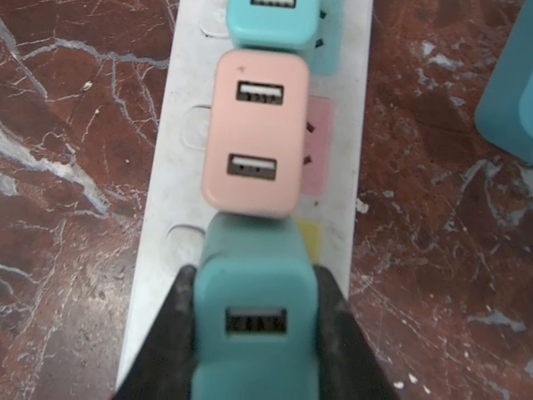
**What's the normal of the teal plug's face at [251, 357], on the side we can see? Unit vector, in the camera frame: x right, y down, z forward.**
x=0.04, y=0.15, z=-0.99

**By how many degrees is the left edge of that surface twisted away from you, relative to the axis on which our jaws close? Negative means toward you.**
1

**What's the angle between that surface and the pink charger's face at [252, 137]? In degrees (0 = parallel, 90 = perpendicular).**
6 degrees

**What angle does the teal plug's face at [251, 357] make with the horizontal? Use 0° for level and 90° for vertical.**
5 degrees

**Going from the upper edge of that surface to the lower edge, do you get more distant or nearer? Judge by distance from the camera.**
More distant

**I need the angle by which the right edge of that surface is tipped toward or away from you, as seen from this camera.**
0 degrees

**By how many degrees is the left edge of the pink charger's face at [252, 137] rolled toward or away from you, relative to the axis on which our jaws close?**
Away by 6 degrees

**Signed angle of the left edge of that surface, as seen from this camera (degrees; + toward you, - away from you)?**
-5

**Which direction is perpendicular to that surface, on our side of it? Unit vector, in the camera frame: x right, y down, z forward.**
x=-0.06, y=0.13, z=-0.99

